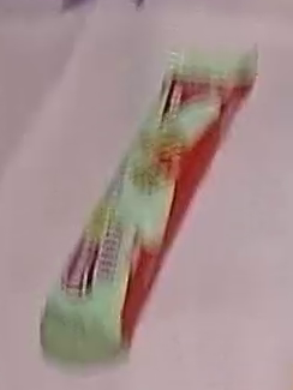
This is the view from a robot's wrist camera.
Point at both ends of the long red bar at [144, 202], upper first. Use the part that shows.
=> [229, 40] and [73, 370]
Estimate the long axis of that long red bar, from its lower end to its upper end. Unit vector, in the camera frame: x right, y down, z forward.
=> (0.36, -0.74, 0.56)
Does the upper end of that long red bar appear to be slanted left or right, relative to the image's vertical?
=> Right
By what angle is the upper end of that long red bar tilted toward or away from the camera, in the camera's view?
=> 36 deg away
